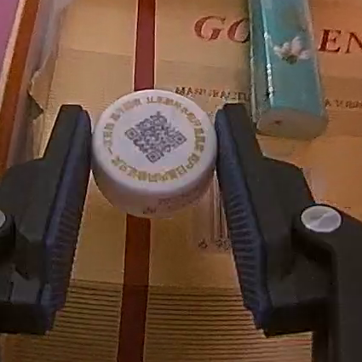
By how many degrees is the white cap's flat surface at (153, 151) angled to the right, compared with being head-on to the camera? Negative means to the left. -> -3
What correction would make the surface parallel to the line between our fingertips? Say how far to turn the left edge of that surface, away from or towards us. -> Turn it 3 deg towards us
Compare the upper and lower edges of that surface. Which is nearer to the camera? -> Lower
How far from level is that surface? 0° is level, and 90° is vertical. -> 11 deg
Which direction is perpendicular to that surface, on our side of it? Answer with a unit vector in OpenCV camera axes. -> (0.00, -0.30, -0.95)
